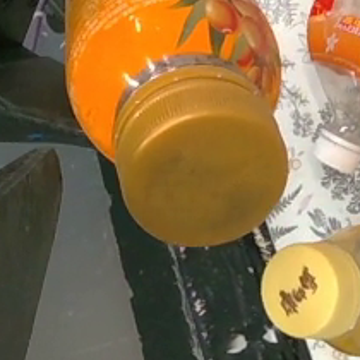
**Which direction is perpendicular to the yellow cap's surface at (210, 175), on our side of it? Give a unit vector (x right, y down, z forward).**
x=0.08, y=0.58, z=-0.81

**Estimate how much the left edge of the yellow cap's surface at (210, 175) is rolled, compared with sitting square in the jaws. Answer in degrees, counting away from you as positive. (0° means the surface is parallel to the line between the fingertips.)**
-8

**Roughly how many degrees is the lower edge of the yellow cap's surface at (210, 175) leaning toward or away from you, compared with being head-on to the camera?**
36 deg away

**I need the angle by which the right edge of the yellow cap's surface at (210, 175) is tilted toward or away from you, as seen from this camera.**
8 deg away

